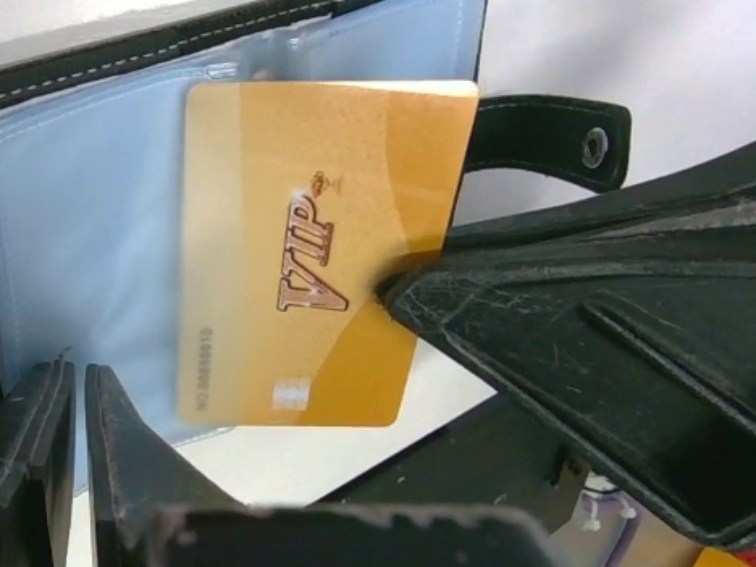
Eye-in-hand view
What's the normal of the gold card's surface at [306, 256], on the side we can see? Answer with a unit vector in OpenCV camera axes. [0.32, 0.49, -0.81]
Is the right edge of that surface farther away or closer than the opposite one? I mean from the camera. Farther away
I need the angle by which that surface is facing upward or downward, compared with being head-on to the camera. Down by 28°
